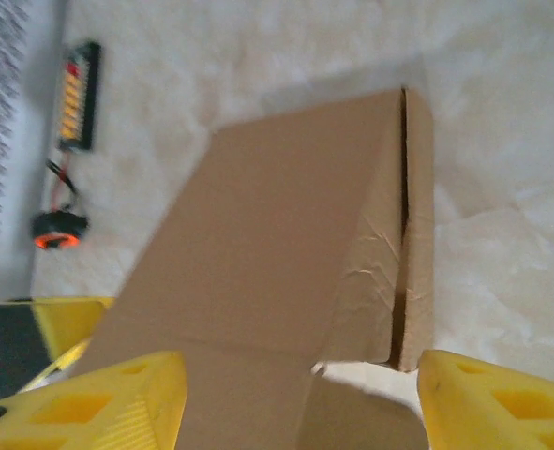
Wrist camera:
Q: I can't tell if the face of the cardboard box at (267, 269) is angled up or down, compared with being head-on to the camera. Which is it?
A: Up
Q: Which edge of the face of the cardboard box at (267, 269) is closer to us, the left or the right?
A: Right
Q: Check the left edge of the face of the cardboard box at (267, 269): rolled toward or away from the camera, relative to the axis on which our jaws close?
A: Away
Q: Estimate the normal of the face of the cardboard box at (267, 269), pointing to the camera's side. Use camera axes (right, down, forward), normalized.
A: (-0.49, -0.56, -0.67)
